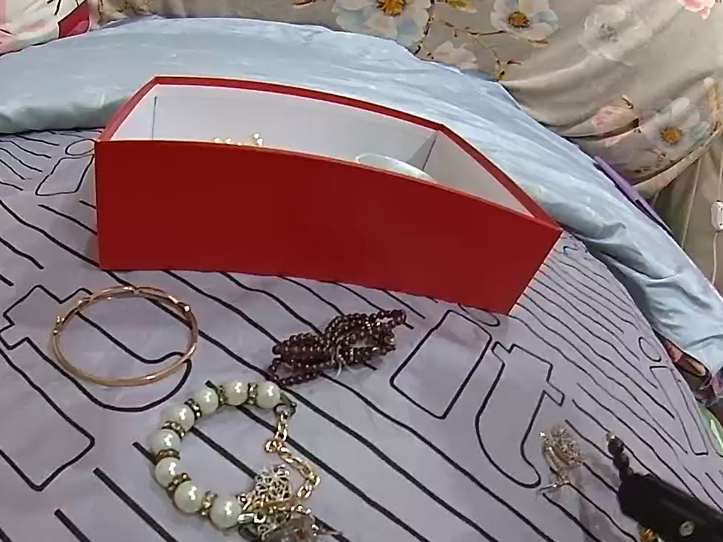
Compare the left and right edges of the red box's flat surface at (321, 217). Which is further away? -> Right.
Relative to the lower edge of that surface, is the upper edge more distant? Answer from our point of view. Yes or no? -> No.
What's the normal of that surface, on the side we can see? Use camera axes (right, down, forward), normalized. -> [0.20, 0.60, -0.78]
